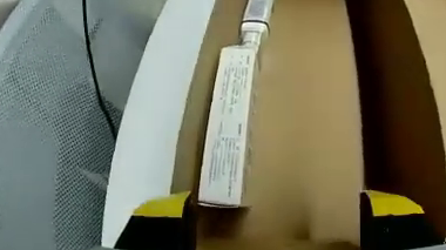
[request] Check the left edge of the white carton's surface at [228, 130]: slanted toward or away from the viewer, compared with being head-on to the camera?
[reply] Away.
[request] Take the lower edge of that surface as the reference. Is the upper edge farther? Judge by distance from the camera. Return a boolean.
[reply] True
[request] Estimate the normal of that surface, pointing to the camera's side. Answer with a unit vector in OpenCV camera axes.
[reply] (-0.22, -0.33, -0.92)
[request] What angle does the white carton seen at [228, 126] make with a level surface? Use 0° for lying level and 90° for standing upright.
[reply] 1°.
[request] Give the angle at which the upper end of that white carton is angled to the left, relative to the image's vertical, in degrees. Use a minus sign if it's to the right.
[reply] -7
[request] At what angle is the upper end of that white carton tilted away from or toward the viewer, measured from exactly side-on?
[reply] Away by 20°.
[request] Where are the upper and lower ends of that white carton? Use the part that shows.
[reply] [239, 45] and [220, 206]
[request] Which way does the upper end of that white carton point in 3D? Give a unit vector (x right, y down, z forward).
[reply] (0.13, -0.94, 0.31)
